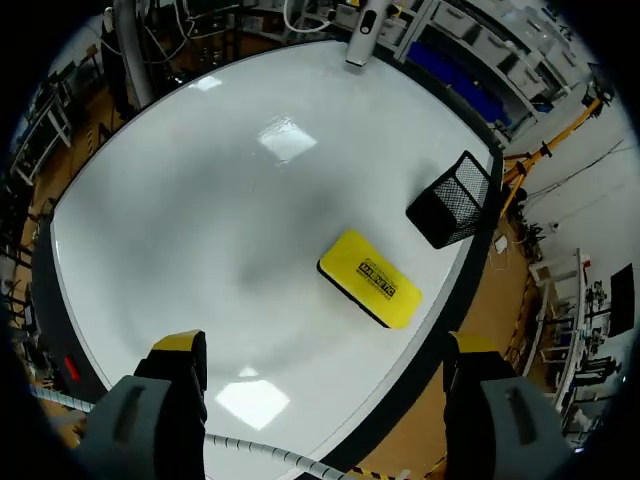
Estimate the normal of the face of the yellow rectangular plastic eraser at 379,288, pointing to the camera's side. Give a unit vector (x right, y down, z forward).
x=0.15, y=-0.28, z=-0.95
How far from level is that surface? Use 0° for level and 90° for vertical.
3 deg.
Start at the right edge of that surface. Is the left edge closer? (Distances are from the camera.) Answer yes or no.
Yes.
